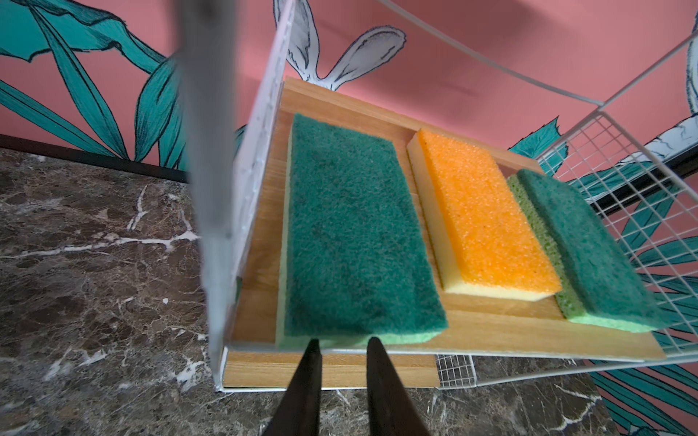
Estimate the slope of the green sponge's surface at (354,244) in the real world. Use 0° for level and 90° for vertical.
5 degrees.
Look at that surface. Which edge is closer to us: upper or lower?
The lower edge.
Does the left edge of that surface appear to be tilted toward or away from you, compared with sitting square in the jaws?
Toward me.
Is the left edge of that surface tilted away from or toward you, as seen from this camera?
Toward me.
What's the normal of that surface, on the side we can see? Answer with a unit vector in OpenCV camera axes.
[0.30, -0.55, -0.78]
